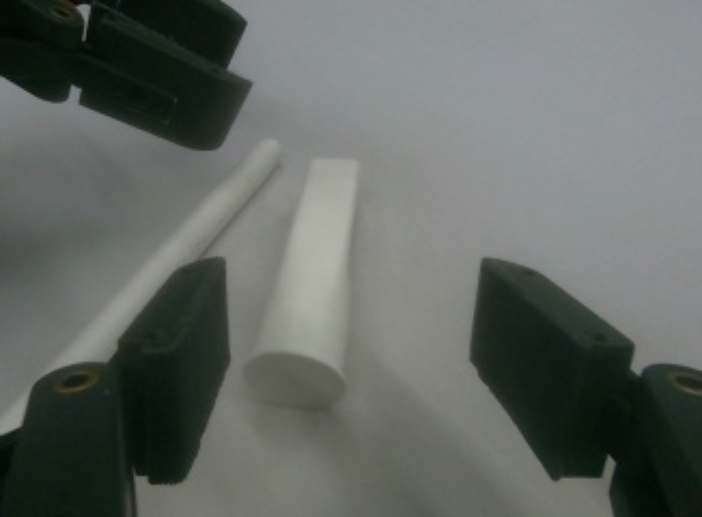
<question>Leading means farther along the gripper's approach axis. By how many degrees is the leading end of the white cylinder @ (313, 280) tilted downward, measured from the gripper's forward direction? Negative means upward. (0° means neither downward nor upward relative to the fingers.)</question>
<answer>-29</answer>
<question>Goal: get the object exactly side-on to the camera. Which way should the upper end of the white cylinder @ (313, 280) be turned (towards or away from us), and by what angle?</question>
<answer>Turn it 44° towards us</answer>
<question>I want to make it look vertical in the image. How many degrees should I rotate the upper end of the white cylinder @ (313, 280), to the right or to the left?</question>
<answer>Turn it 10° left</answer>
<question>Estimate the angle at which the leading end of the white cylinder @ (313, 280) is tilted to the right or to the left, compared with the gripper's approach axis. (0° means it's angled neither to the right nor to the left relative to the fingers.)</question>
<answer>9° right</answer>
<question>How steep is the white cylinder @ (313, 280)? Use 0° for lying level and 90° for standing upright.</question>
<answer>1°</answer>
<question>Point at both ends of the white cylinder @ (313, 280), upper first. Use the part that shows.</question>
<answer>(335, 157) and (291, 406)</answer>
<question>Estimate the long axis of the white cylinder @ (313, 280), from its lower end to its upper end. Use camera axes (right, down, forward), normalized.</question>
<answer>[0.08, -0.72, 0.69]</answer>
